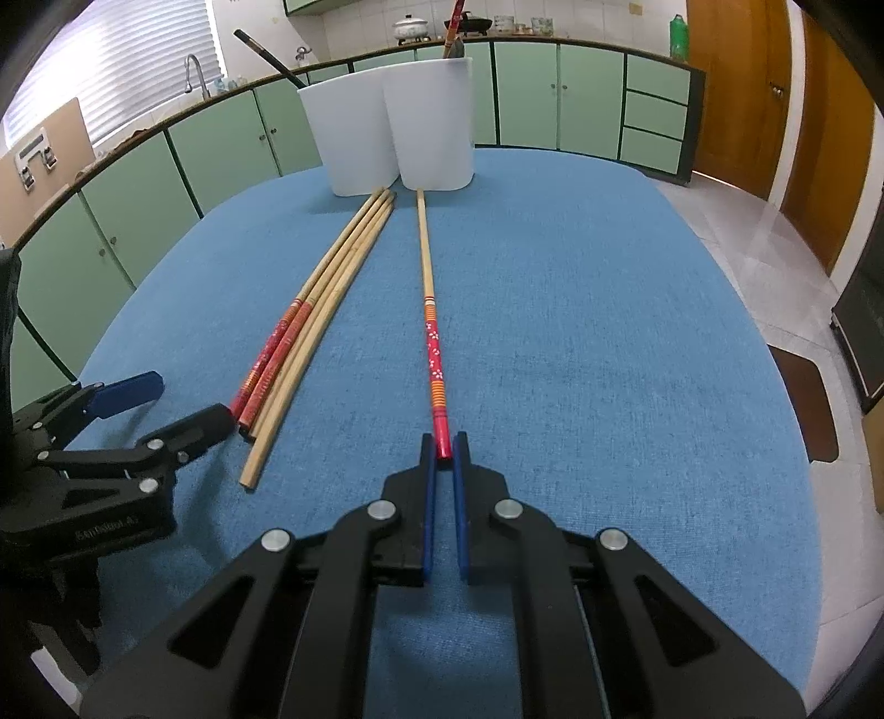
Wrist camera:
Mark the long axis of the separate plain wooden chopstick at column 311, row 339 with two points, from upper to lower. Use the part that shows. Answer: column 395, row 199 and column 246, row 488
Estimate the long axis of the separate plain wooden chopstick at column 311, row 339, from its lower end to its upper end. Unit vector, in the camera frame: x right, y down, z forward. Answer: x=0.18, y=-0.78, z=0.59
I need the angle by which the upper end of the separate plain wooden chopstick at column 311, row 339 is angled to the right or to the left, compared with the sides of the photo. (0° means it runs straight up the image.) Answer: 27° right
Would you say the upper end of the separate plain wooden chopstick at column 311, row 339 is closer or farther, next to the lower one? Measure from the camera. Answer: Farther
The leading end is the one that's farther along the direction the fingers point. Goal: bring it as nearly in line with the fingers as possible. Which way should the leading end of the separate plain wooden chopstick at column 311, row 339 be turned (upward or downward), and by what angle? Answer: Turn it 38° down
